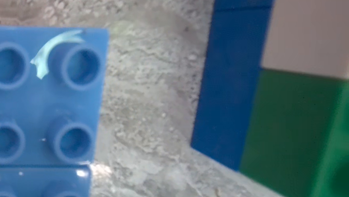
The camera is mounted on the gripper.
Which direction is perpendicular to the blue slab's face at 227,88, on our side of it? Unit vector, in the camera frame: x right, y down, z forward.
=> (-0.81, 0.03, -0.58)
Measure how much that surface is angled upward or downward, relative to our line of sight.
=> 1° down
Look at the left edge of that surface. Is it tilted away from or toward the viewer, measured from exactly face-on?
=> away
